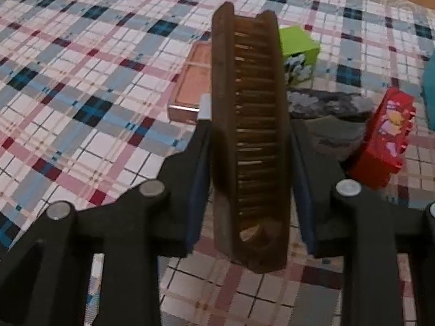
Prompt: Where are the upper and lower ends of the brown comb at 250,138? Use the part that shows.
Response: 243,2 and 257,273

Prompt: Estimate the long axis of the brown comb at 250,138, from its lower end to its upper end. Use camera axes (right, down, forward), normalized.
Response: x=-0.04, y=-1.00, z=-0.07

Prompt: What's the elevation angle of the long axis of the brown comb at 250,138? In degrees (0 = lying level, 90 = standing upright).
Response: 37°

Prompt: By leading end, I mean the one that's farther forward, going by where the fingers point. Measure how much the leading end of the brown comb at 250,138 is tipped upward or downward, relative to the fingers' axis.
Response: 58° up

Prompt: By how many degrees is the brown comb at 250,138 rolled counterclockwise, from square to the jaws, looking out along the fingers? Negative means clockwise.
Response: 4

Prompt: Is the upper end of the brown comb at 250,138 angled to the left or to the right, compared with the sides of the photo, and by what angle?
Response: 3° left

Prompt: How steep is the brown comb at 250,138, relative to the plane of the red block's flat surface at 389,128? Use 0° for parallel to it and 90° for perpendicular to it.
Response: 36°

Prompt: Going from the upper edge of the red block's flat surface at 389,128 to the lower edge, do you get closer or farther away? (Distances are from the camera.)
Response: Closer

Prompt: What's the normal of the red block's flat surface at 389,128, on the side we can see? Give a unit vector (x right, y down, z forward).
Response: x=0.04, y=-0.53, z=-0.85

